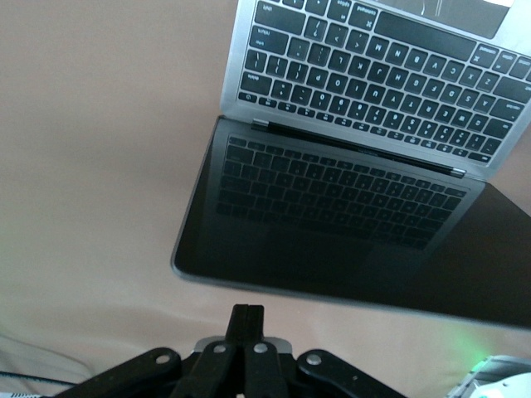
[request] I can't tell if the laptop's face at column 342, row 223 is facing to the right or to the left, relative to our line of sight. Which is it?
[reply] Right.
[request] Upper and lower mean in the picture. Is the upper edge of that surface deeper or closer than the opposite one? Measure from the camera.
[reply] Deeper.
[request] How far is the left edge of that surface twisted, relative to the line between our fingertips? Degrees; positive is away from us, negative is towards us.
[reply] -16
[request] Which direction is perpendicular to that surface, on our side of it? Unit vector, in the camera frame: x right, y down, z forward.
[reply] [0.25, -0.82, -0.51]
